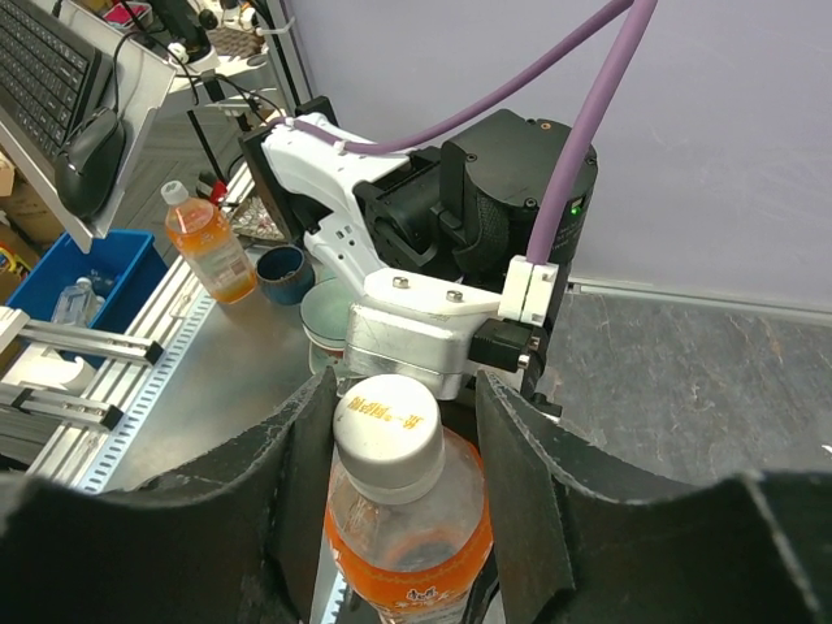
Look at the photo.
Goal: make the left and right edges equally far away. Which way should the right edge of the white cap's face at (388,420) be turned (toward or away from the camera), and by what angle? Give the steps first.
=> Normal (right, down, forward): [-0.08, -0.66, -0.75]
Result: Turn it away from the camera by 8°
